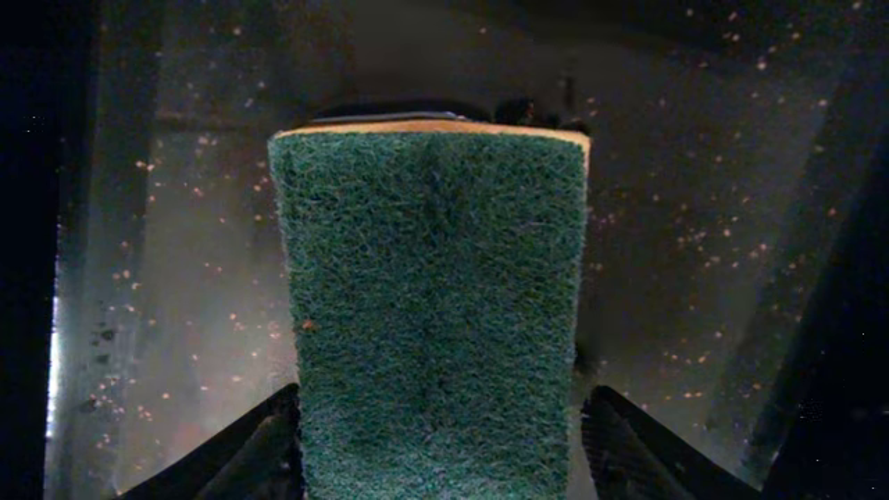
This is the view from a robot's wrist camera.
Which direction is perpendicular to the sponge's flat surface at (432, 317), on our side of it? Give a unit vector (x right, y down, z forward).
[-0.02, 0.20, -0.98]
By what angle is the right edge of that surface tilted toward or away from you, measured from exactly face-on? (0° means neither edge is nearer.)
3° toward me
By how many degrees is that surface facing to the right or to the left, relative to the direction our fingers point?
1° to the left
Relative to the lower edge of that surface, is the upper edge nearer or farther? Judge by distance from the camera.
nearer
